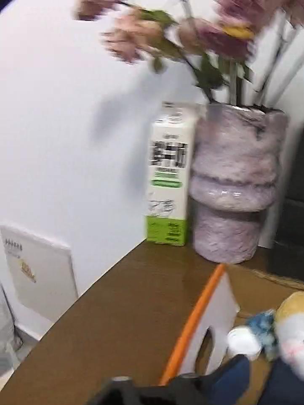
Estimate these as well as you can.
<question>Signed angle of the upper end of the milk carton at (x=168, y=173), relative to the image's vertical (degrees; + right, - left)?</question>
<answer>3</answer>
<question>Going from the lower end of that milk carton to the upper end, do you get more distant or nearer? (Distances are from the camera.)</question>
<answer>Nearer.</answer>
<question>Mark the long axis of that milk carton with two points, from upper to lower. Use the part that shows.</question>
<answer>(x=175, y=102) and (x=168, y=245)</answer>
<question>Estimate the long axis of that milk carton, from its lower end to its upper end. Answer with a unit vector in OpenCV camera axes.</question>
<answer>x=-0.03, y=-0.95, z=-0.31</answer>
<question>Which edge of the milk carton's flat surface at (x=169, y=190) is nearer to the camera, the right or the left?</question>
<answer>Right.</answer>
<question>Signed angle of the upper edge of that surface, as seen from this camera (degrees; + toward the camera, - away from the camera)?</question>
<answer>17</answer>
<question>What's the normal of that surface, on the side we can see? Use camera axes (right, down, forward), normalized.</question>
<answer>x=-0.37, y=0.31, z=-0.88</answer>
